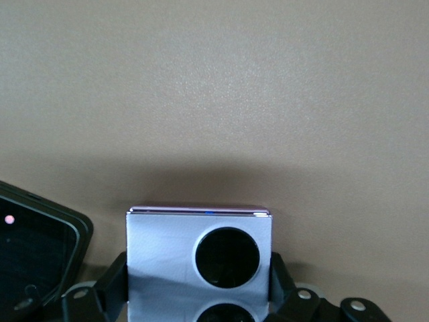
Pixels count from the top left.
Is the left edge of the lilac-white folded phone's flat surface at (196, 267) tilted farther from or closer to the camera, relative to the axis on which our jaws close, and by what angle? 2° farther.
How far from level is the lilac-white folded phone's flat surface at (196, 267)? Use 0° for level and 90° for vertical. 2°.
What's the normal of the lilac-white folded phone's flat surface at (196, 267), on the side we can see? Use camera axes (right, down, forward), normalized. x=-0.05, y=0.07, z=-1.00
